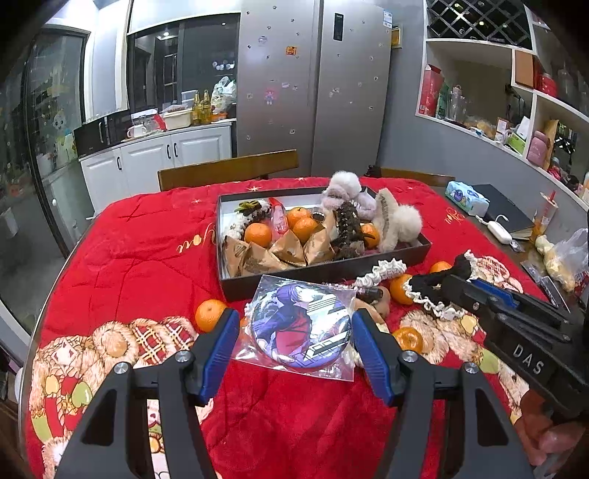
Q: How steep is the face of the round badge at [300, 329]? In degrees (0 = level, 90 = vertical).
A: 3 degrees
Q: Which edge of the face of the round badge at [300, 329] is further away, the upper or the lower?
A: upper
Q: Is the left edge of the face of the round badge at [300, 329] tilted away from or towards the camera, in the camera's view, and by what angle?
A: 4 degrees towards
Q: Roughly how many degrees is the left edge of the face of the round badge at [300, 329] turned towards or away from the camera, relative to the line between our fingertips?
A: 2 degrees towards
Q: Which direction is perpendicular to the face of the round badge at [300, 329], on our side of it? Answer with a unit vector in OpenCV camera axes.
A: (0.05, -0.76, -0.65)
